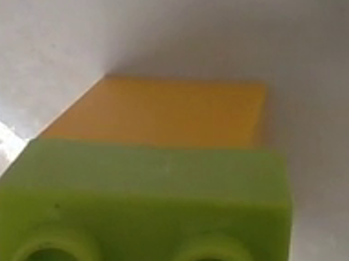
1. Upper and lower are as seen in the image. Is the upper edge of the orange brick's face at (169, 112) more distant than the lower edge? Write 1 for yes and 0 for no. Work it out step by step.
Normal (right, down, forward): (0.02, -0.96, -0.29)
Result: 1
